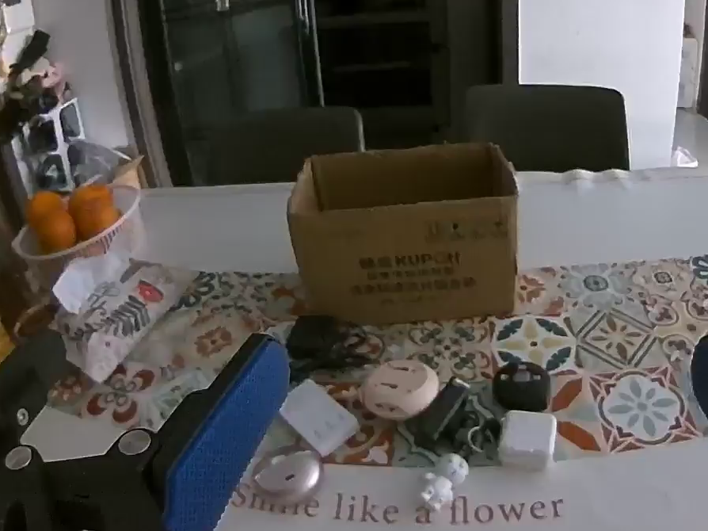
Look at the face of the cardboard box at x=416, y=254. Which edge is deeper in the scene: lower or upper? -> The lower edge.
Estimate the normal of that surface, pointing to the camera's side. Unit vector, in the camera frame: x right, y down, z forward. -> [-0.10, 0.59, -0.80]
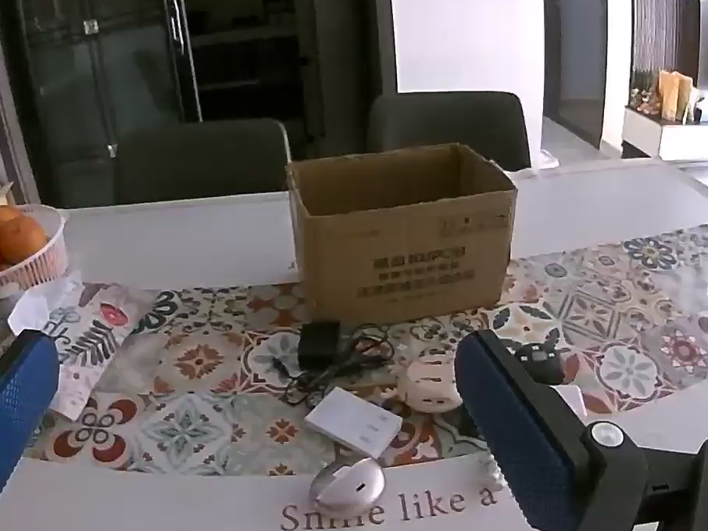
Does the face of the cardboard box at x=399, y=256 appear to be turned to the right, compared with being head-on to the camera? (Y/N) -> Y
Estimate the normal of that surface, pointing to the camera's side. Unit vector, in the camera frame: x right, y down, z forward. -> [0.20, 0.56, -0.80]
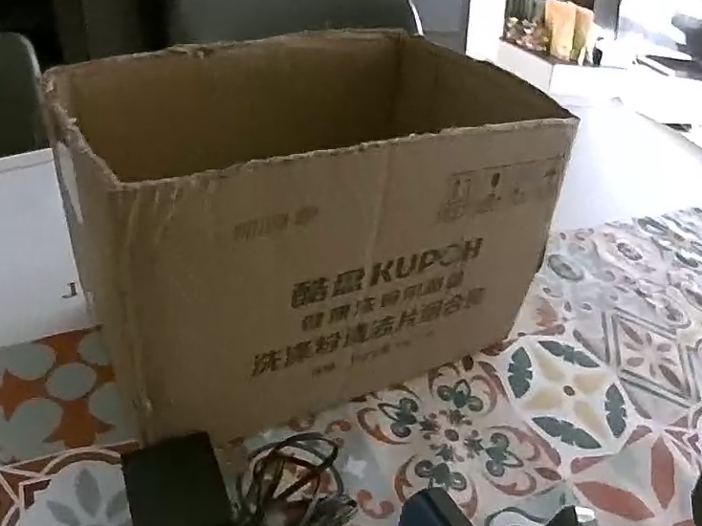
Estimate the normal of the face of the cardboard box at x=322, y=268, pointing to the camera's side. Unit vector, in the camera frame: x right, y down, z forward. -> [0.52, 0.57, -0.64]
